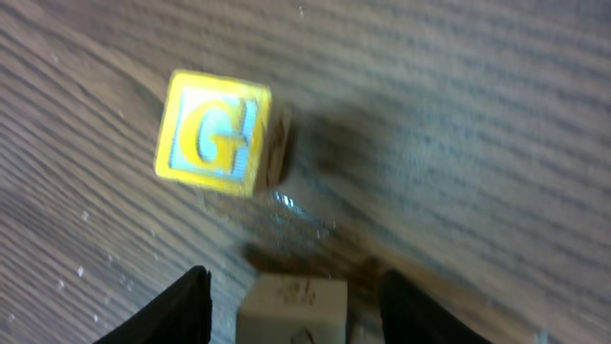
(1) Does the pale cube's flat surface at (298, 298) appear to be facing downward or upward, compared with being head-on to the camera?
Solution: Up
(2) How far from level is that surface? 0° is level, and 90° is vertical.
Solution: 90°
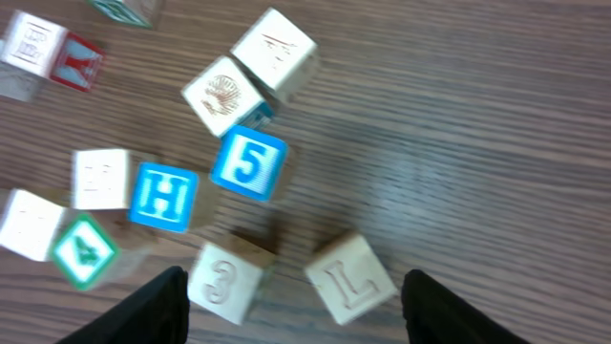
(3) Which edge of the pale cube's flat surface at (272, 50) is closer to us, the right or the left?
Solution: Right
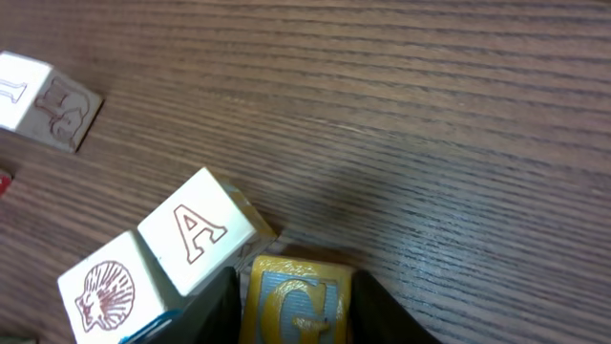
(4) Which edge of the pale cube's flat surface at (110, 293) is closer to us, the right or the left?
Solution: Right
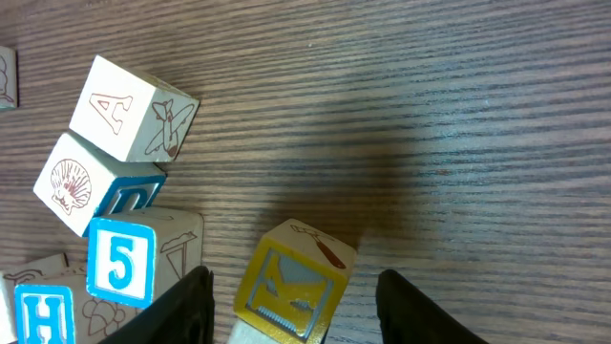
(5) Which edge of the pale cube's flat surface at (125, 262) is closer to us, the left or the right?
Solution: Right
